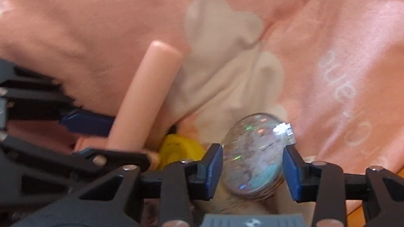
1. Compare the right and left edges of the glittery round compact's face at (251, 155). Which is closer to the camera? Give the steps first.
Normal (right, down, forward): [-0.70, -0.39, -0.61]
Result: Right
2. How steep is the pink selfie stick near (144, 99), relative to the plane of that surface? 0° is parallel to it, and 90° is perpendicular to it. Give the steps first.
Ends: upper (170, 45); lower (121, 155)
Axis, lower to upper (right, down, forward): [0.42, -0.91, -0.03]
Other normal: [-0.70, -0.39, -0.61]
Result: 5 degrees
